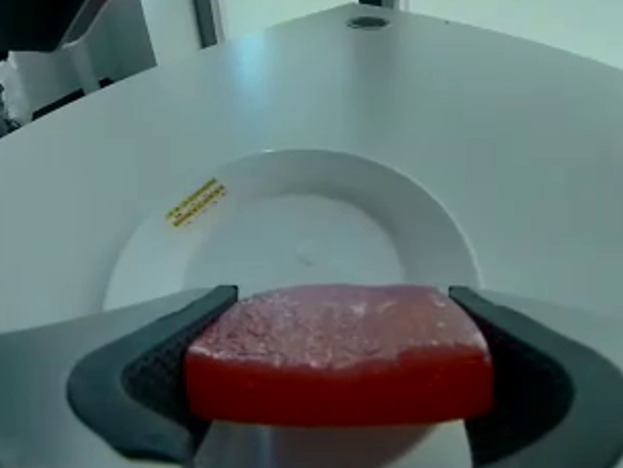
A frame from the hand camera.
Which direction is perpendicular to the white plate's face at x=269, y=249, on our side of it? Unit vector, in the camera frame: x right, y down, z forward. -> [-0.05, -0.58, -0.81]
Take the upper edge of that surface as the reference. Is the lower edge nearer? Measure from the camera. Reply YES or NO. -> YES
